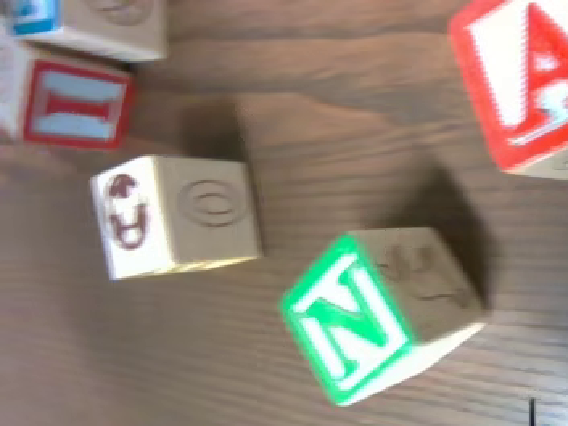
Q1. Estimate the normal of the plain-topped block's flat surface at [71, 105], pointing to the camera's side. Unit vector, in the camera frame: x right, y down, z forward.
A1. (0.55, 0.49, -0.67)

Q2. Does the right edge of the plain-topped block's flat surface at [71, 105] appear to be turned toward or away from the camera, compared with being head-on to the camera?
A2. away from the camera

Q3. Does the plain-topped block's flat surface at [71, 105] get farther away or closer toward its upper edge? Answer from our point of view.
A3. closer

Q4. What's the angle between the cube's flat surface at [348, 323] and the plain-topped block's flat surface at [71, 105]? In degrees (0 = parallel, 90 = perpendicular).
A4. 89 degrees

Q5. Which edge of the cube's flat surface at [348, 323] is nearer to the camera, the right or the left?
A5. the right edge

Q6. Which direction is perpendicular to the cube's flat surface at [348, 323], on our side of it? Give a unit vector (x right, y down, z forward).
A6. (-0.77, 0.02, -0.64)

